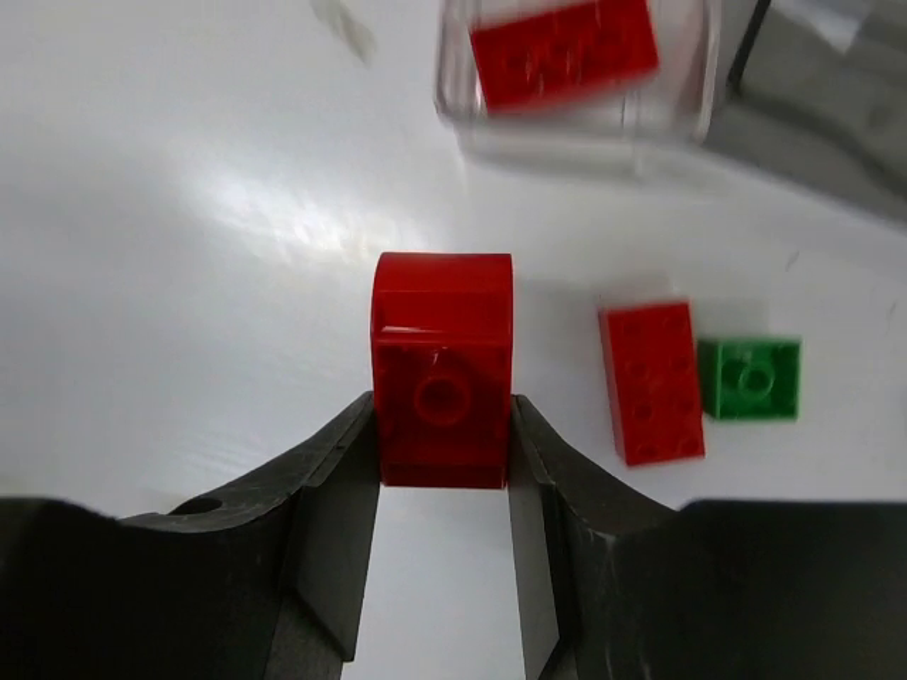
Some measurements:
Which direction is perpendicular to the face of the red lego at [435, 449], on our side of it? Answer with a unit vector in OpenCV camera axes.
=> (-0.03, 0.40, -0.91)
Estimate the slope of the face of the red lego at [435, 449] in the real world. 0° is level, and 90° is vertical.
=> 18 deg
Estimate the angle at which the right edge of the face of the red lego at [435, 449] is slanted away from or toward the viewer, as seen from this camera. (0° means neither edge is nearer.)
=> 4 deg toward the viewer
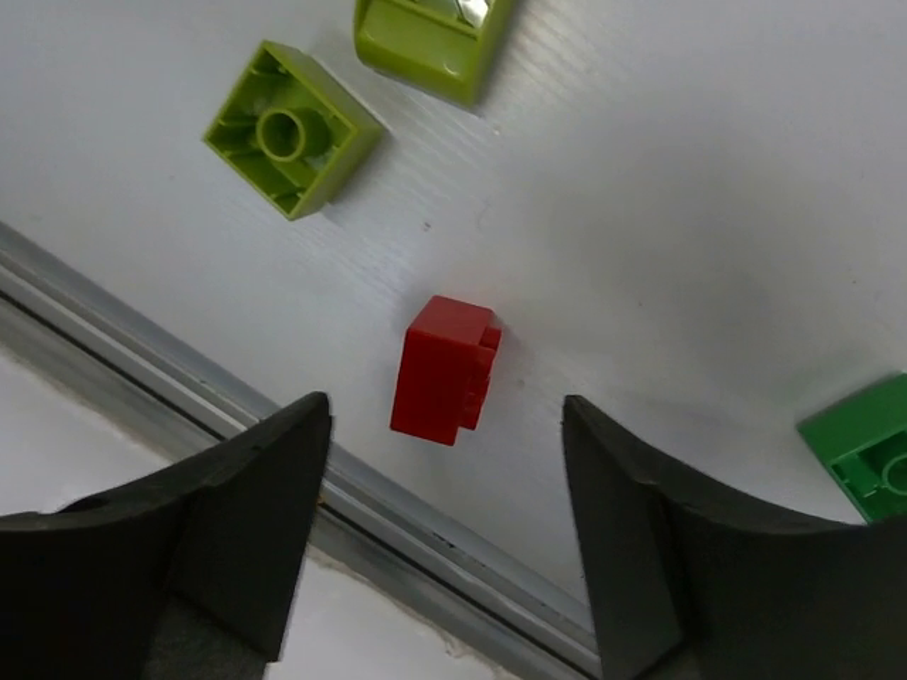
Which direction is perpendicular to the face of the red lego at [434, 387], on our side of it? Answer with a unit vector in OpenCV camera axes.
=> (-0.16, 0.39, -0.91)
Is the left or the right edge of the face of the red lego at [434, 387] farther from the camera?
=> the left edge
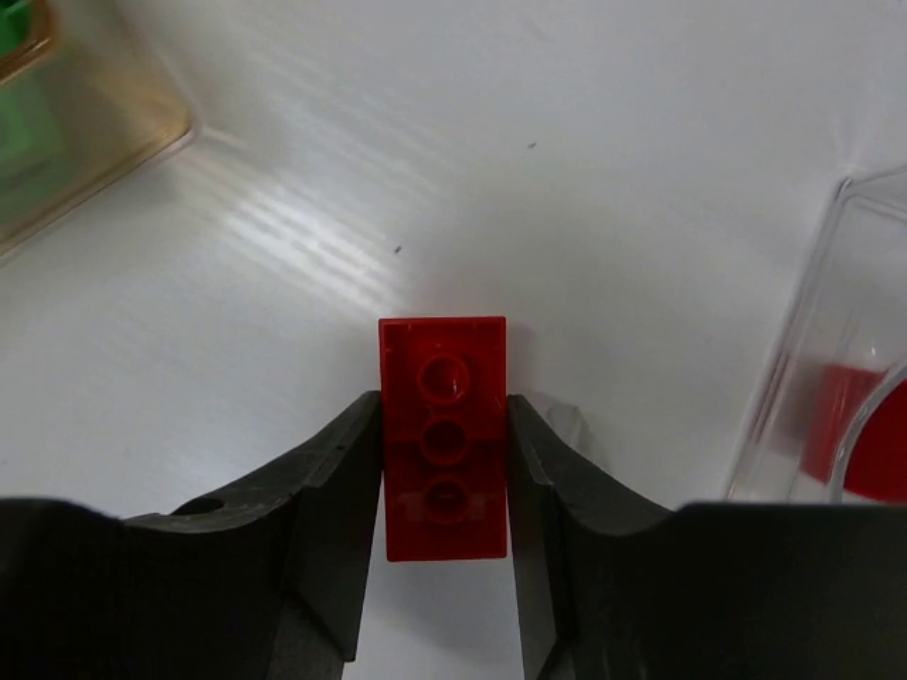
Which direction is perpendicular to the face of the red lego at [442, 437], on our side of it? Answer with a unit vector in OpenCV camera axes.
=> (0.05, 0.08, -1.00)
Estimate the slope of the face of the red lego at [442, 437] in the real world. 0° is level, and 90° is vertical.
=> 2 deg
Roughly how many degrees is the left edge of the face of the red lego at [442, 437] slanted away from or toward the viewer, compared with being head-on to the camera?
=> 2 deg toward the viewer
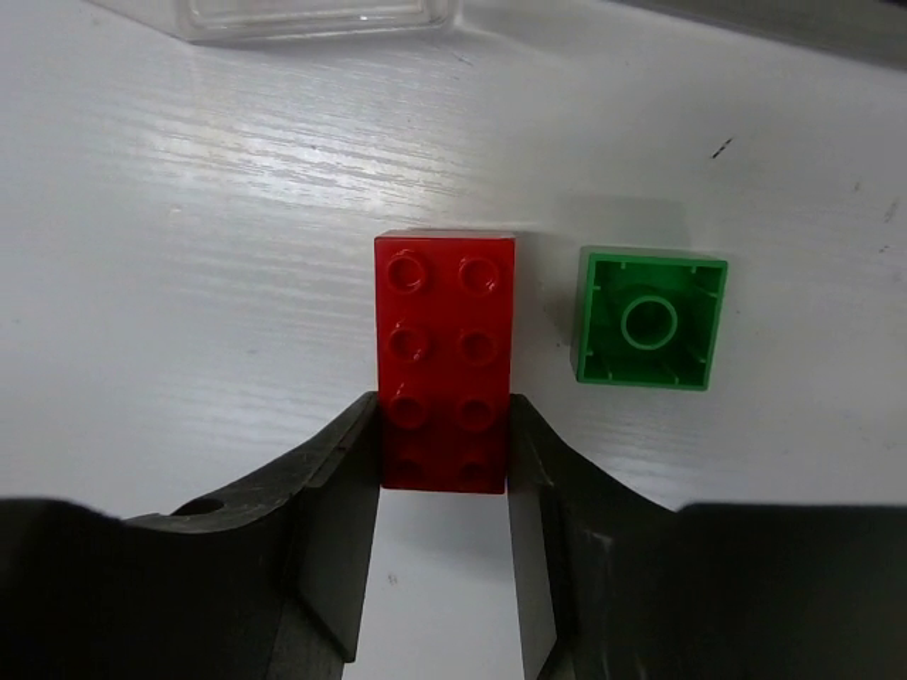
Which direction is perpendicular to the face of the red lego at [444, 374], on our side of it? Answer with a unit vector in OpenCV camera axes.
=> (-0.05, 0.22, -0.97)
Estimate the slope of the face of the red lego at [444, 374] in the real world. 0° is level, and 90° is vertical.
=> 3 deg
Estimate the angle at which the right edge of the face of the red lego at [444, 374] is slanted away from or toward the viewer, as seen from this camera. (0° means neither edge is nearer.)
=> 4 deg toward the viewer
